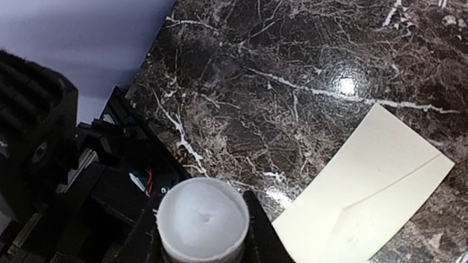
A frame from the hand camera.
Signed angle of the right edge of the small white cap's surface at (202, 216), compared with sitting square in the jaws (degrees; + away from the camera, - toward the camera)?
-3
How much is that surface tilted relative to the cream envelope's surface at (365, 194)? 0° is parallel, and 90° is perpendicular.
39°
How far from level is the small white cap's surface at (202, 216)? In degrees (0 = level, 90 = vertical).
40°
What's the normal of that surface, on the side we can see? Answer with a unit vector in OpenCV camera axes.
x=0.03, y=-0.37, z=-0.93
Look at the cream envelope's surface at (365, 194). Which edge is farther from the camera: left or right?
left
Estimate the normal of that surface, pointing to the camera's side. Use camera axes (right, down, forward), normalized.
x=-0.60, y=-0.17, z=-0.78
